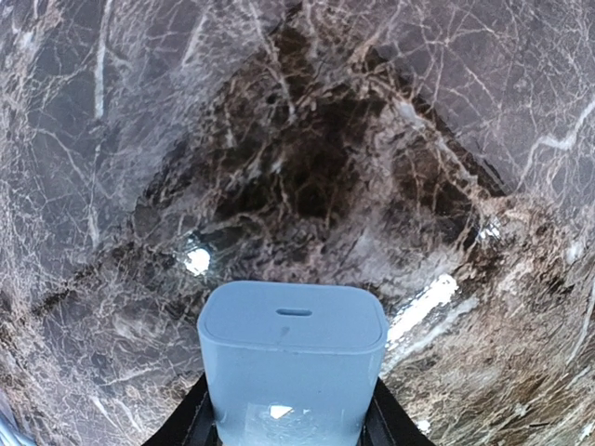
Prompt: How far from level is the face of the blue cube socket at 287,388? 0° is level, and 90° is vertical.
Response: 4°

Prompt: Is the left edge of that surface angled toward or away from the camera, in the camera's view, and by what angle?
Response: 4° away

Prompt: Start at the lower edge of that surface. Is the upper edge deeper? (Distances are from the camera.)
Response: no

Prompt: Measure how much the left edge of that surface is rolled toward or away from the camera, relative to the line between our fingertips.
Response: 3° away

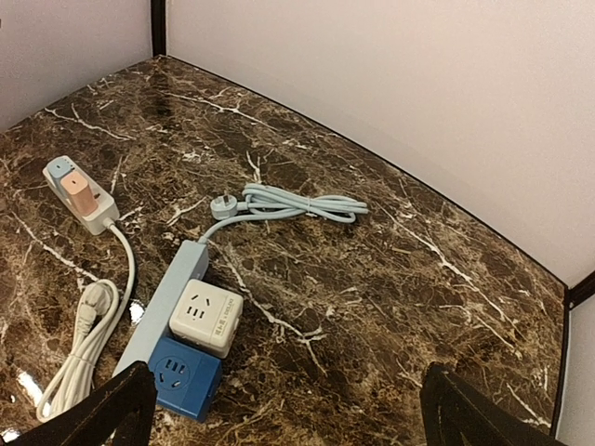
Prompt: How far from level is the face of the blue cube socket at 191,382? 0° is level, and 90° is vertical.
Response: 3°

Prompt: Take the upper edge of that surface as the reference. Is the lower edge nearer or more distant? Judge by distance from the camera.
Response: nearer

